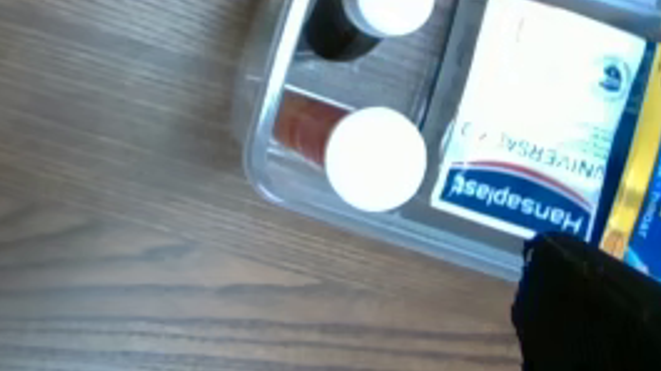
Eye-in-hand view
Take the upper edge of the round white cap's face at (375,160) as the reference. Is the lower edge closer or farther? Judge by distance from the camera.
farther
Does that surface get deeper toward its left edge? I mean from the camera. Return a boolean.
false
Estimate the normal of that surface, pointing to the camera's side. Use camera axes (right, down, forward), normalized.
[0.27, 0.20, -0.94]
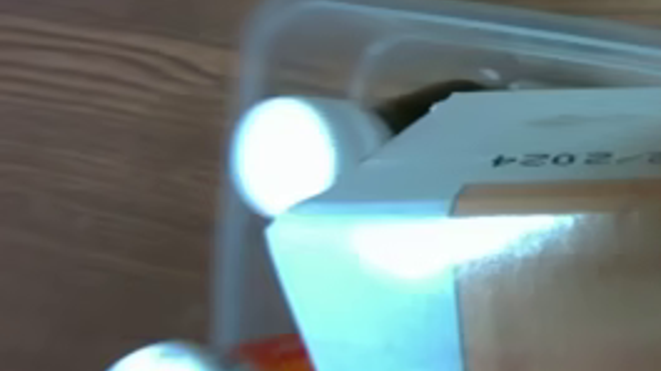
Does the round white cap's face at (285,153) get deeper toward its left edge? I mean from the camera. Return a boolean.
true
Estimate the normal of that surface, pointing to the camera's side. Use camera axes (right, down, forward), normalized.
[-0.71, 0.02, -0.71]
